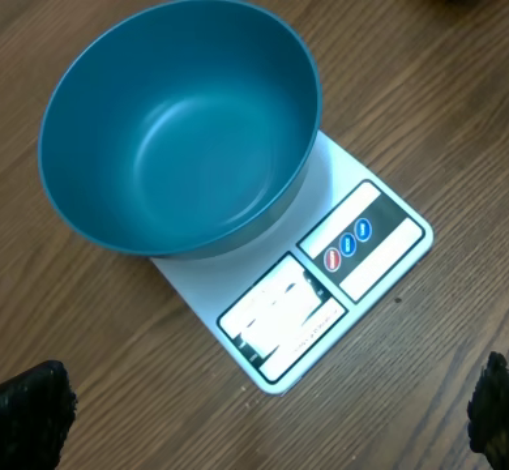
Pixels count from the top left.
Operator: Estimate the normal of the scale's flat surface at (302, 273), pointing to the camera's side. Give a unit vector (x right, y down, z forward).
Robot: [-0.17, -0.27, -0.95]
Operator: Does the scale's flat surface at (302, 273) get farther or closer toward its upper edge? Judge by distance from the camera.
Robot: Farther.
